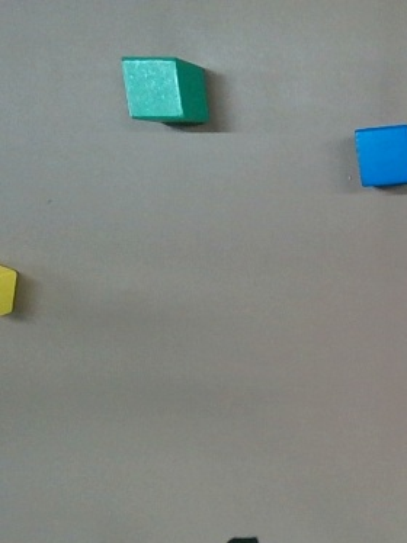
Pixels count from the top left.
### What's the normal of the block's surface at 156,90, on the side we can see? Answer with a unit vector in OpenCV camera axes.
x=-0.40, y=0.21, z=-0.89

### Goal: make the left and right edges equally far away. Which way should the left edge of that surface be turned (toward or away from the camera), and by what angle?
turn it toward the camera by 27 degrees

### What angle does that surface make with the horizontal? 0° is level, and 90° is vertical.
2 degrees

